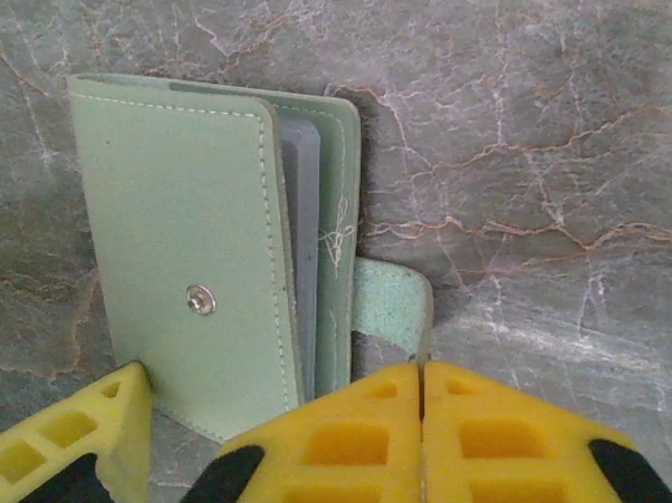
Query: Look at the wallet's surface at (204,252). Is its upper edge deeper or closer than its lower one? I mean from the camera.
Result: closer
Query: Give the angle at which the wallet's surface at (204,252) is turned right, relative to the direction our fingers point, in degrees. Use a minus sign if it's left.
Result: -24
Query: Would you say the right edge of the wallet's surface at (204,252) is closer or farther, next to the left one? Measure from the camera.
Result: closer
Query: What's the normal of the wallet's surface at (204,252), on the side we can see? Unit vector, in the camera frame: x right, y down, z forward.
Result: [-0.54, 0.39, -0.75]
